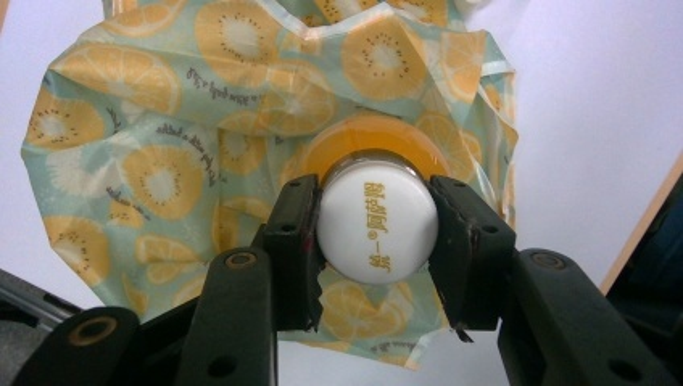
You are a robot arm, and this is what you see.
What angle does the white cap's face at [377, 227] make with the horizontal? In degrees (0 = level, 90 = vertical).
3 degrees
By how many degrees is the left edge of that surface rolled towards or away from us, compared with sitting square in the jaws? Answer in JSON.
{"direction": "away", "degrees": 3}
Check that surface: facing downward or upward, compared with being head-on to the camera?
Down
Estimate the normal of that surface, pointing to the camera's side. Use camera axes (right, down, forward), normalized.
x=-0.06, y=0.16, z=-0.99
